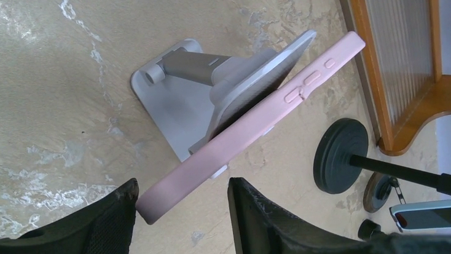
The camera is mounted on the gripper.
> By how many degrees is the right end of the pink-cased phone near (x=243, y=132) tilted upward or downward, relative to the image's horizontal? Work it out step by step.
Ends: right (x=360, y=38); left (x=140, y=215)
Result: up by 39 degrees
